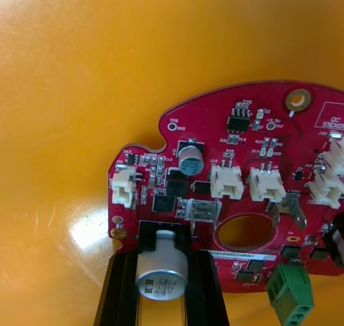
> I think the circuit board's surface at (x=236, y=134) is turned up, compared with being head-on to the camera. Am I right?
no
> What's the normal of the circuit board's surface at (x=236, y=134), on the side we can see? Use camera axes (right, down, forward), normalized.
[0.03, 0.57, -0.82]
